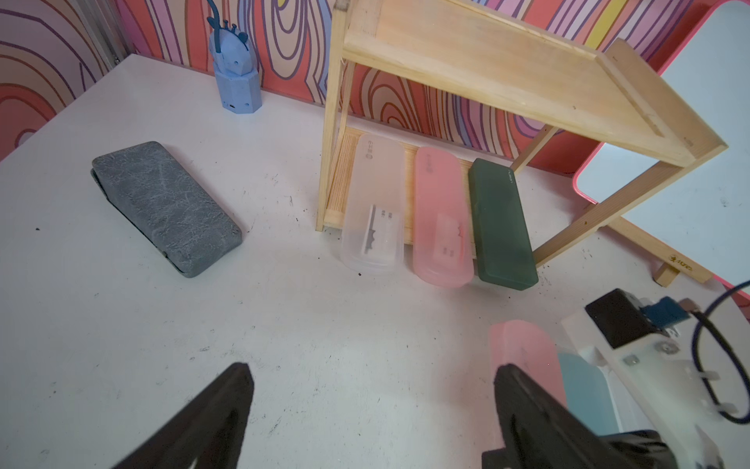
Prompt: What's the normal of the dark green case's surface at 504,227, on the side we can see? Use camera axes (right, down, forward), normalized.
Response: x=0.17, y=-0.52, z=-0.84

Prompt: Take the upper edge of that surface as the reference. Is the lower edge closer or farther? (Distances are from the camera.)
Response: Closer

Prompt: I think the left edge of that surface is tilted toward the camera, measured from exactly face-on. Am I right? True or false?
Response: True

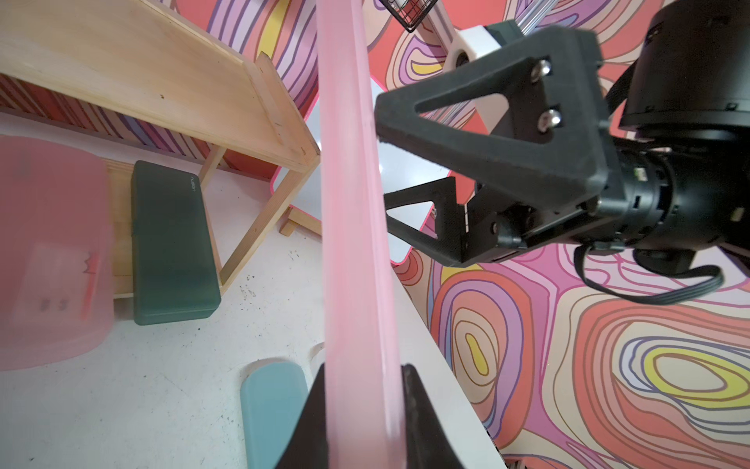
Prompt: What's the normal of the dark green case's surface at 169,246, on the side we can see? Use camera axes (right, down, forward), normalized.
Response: x=0.65, y=-0.61, z=-0.45

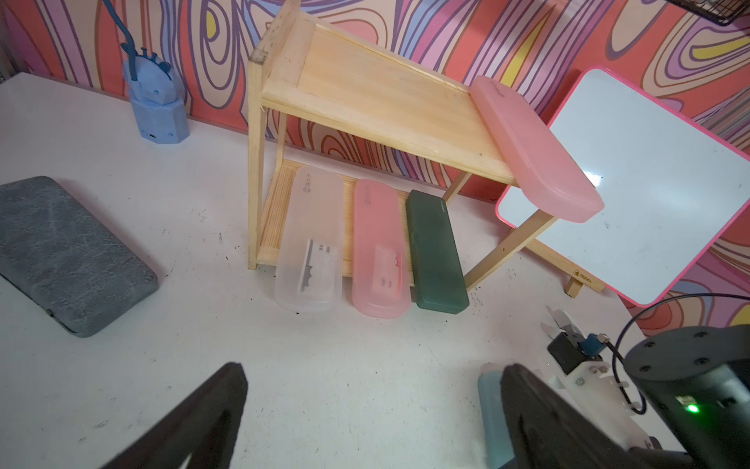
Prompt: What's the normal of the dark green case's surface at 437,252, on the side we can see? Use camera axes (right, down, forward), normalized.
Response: x=0.30, y=-0.60, z=-0.74

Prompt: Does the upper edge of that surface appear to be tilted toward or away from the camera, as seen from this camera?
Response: Away from the camera

